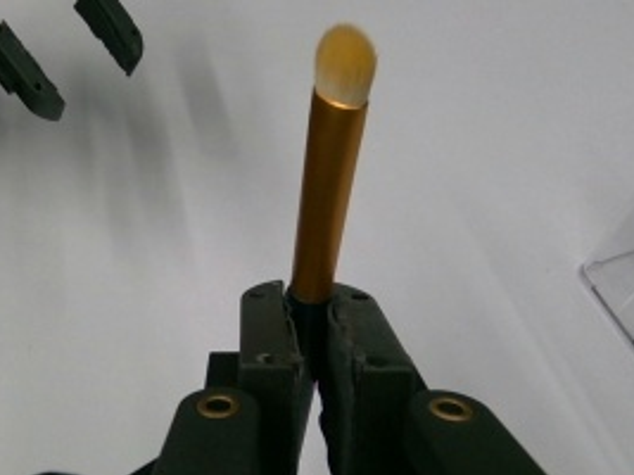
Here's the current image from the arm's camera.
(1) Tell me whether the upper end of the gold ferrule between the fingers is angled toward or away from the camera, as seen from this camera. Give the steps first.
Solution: Ends: upper (339,96); lower (311,303)
Axis, lower to upper (right, down, forward): x=0.10, y=-0.81, z=-0.58
Result: toward
